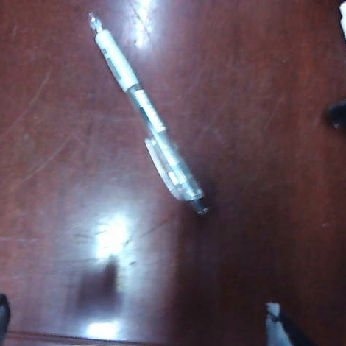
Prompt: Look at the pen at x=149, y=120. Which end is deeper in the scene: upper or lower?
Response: the upper end

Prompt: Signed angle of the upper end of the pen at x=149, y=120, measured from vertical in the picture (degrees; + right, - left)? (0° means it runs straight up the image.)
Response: -27

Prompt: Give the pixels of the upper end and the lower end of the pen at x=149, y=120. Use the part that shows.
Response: x=92, y=11 and x=198, y=217

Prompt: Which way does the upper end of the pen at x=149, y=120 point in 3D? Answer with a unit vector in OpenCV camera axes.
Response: [-0.45, -0.88, 0.13]

